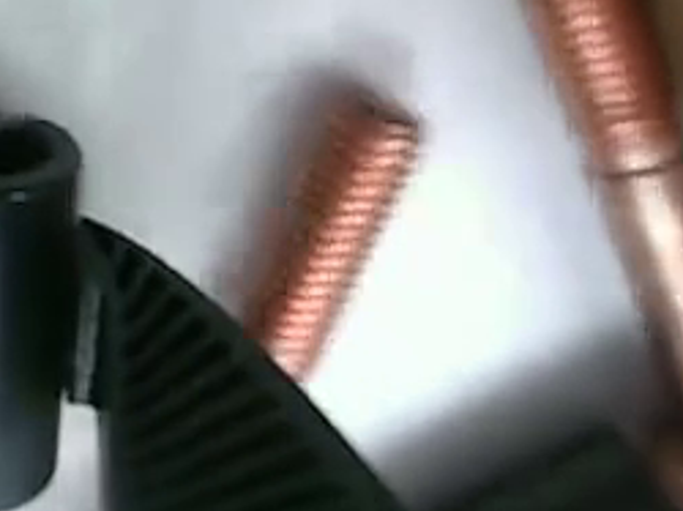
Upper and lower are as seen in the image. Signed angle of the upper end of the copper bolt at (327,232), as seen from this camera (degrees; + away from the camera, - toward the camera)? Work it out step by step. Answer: Ends: upper (385,99); lower (269,365)
Axis, lower to upper (right, down, forward): (0.37, -0.83, -0.41)
Result: -24
